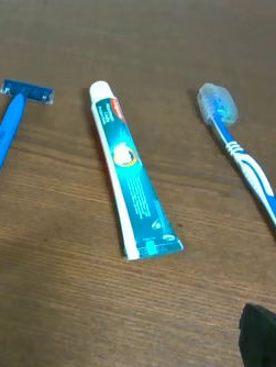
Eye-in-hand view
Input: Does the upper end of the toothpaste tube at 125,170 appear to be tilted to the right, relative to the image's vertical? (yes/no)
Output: no
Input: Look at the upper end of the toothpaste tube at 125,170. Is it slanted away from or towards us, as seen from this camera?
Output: away from us
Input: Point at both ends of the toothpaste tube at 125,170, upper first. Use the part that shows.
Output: 97,81 and 153,258
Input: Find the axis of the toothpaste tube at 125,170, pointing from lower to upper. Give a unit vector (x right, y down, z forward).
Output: x=-0.28, y=-0.85, z=0.45
